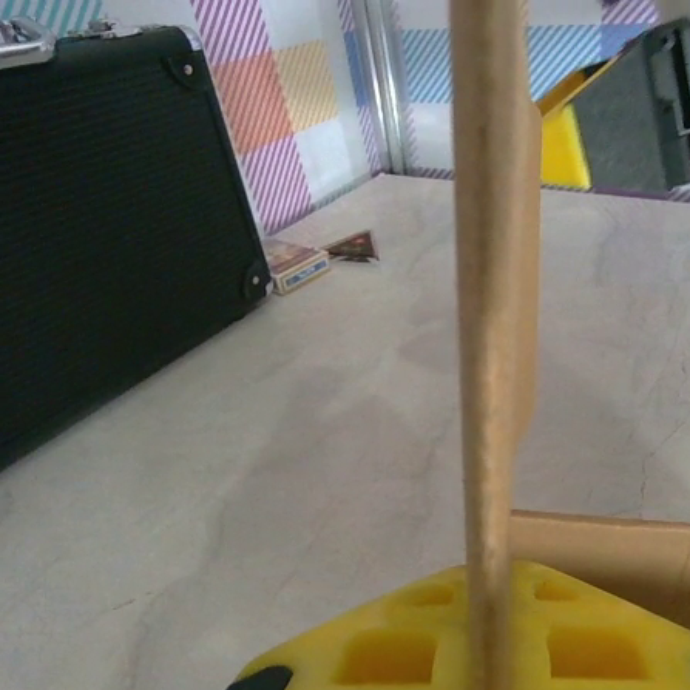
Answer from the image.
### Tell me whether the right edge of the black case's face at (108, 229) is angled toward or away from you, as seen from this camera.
Away from me.

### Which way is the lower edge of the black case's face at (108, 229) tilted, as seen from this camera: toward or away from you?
Away from me.

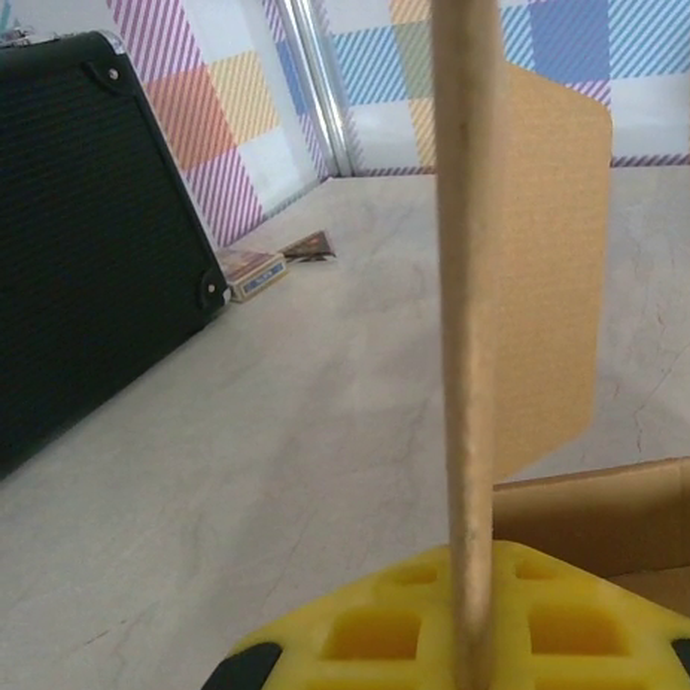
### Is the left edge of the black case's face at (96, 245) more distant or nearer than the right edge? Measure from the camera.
Nearer.

